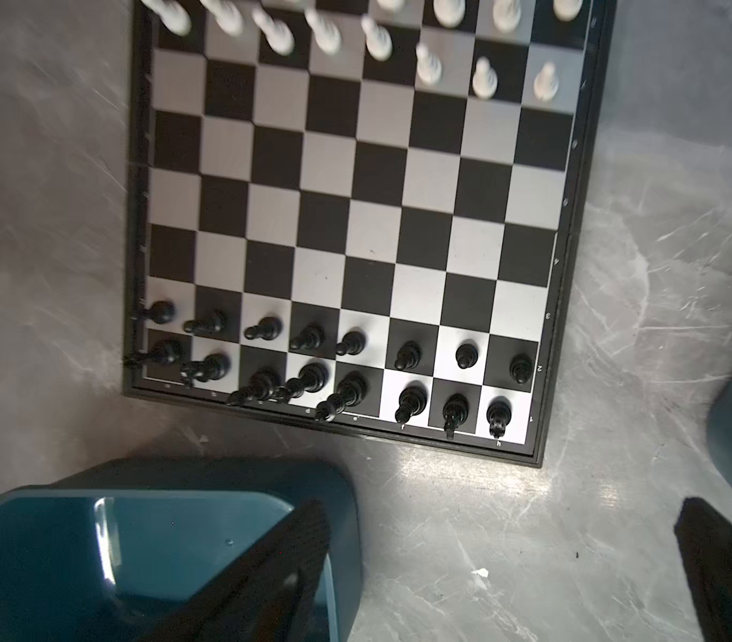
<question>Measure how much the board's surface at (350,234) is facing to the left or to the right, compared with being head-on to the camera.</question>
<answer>25 degrees to the left</answer>
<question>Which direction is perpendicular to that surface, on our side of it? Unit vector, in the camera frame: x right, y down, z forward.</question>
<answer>[-0.38, 0.14, -0.91]</answer>
